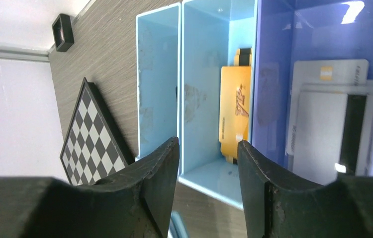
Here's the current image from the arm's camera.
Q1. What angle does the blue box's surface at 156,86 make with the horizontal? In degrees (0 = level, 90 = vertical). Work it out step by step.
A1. Normal (right, down, forward): (0.68, 0.15, -0.72)
Up: (-0.71, 0.10, -0.70)
Result: 88°

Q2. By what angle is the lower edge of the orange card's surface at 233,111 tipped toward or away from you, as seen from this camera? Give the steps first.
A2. Normal (right, down, forward): (-0.70, 0.14, -0.70)
Result: away by 8°

